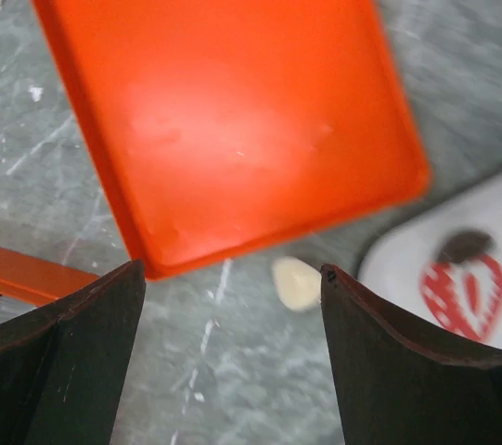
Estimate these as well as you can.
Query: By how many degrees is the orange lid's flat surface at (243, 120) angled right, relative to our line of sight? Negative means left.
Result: -16
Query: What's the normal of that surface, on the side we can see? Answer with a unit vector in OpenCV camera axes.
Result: x=-0.25, y=0.16, z=-0.95
